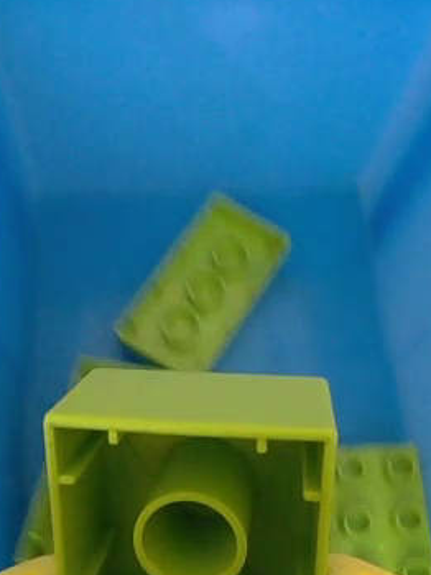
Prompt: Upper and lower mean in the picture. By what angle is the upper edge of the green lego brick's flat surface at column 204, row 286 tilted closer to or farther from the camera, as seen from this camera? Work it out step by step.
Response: Normal (right, down, forward): x=0.14, y=-0.38, z=-0.91
Result: Farther by 23 deg

